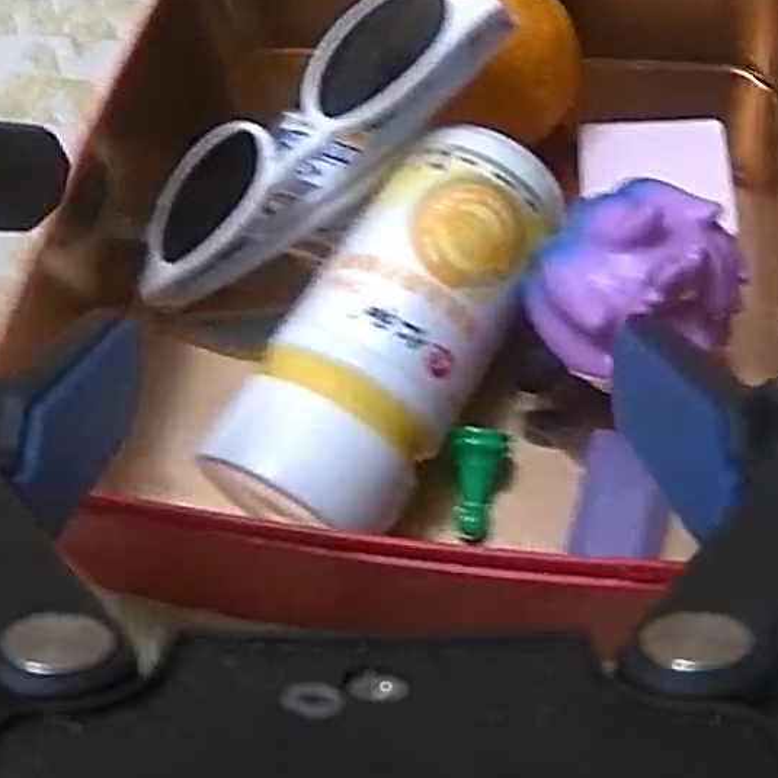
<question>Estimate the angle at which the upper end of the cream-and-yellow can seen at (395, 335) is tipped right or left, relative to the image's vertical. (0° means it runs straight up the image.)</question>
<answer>31° right</answer>
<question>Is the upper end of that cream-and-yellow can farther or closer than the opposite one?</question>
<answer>Farther</answer>
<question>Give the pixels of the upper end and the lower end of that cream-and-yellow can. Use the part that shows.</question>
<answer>(510, 138) and (277, 529)</answer>
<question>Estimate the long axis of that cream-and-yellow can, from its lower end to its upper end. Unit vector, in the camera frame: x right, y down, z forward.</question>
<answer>x=0.47, y=-0.81, z=0.34</answer>
